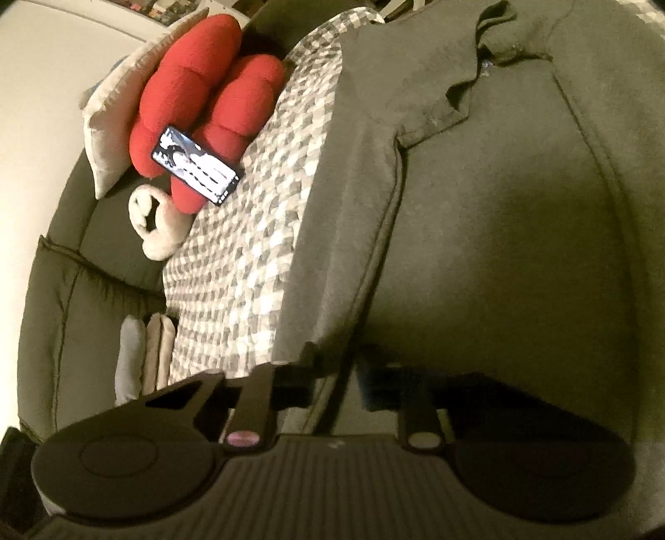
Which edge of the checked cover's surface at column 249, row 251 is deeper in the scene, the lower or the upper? The upper edge
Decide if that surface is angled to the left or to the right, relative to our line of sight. To the left
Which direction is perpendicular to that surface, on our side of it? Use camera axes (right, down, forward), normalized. [-0.77, -0.30, -0.57]
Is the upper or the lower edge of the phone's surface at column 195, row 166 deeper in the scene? The lower edge
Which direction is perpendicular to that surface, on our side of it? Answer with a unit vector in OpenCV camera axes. [0.00, 0.56, -0.83]
